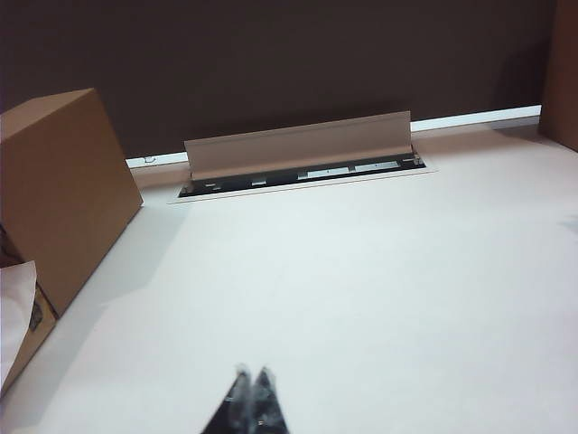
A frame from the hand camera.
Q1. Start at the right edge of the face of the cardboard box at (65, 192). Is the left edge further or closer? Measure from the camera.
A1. Closer

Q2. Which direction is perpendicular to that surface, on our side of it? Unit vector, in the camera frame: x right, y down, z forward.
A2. [0.98, -0.12, -0.14]

